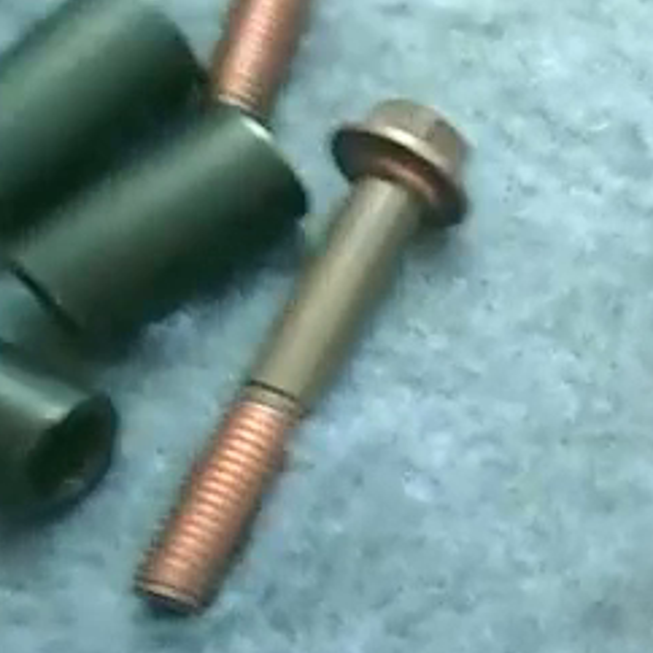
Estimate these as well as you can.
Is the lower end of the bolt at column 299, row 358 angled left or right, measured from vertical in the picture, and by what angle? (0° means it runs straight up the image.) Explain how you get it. Ends: lower column 158, row 609; upper column 437, row 113
Result: left by 29°
